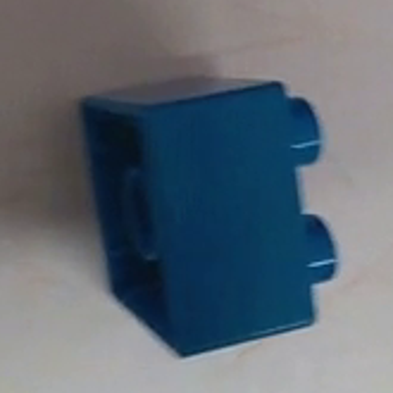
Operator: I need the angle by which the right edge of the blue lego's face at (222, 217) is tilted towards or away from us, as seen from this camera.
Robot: Away by 18 degrees.
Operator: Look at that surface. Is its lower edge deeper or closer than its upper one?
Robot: Deeper.
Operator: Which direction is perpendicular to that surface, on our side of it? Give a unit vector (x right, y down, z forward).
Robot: [0.28, 0.13, -0.95]
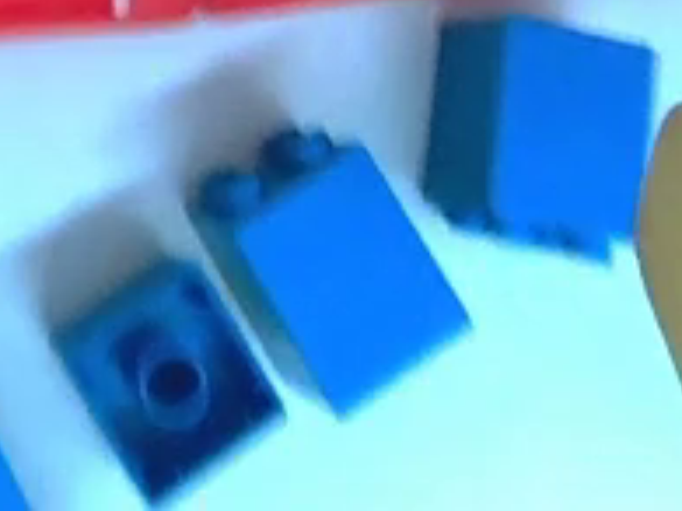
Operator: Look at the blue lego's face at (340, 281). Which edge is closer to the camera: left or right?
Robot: Left.
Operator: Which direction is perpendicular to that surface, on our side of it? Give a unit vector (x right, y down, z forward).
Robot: [0.33, 0.09, -0.94]
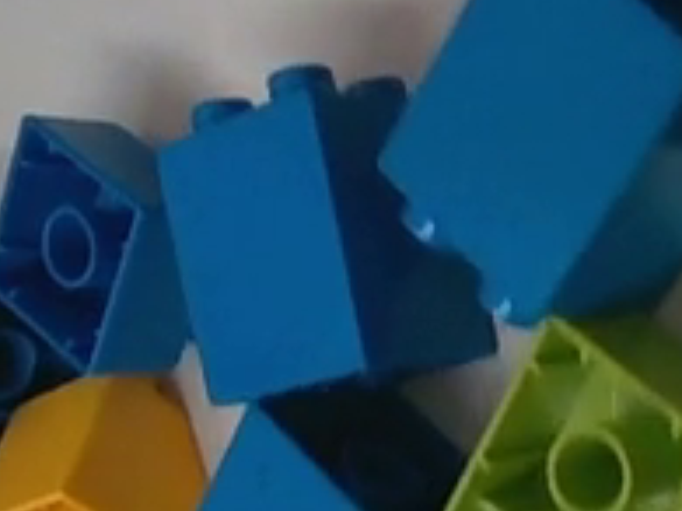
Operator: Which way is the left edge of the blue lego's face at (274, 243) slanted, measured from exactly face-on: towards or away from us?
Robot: Away.
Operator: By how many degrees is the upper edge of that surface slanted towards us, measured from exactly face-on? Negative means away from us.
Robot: 1
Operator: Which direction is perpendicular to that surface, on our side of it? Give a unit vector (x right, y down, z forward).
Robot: [-0.67, 0.02, -0.75]
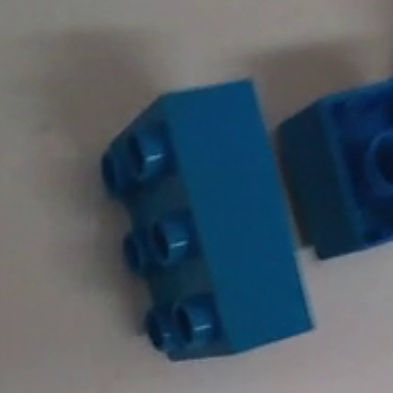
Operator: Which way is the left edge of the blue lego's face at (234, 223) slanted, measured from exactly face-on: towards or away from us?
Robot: Towards.
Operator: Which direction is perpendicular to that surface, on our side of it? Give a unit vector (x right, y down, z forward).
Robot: [0.36, -0.20, -0.91]
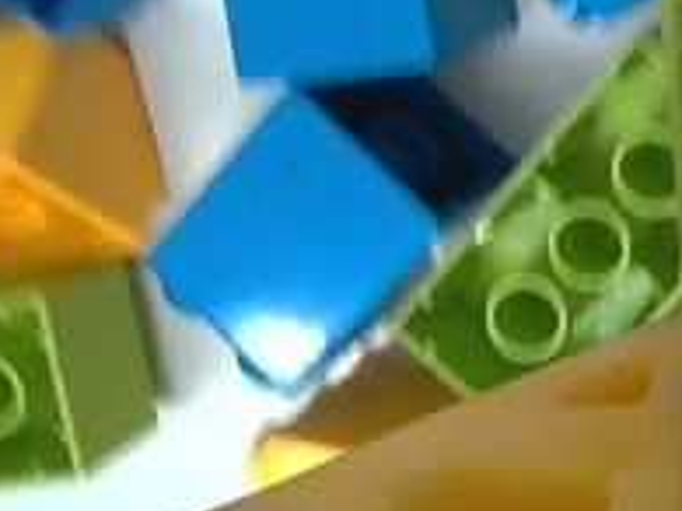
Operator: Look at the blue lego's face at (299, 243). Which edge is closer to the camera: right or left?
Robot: Right.
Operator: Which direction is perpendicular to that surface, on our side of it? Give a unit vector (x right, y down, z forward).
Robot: [-0.47, 0.30, -0.83]
